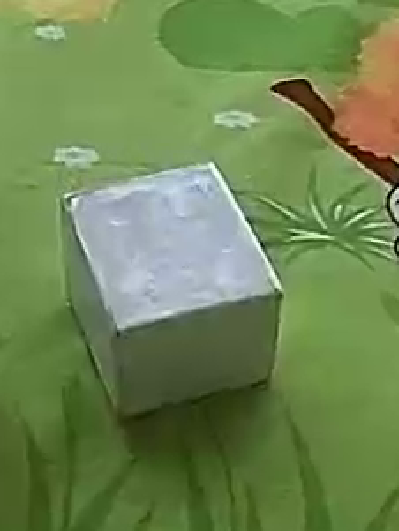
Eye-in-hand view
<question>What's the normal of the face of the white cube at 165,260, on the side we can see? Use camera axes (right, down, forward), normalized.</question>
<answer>x=0.08, y=-0.64, z=-0.76</answer>
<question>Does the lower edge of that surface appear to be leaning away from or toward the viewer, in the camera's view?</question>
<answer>Toward</answer>
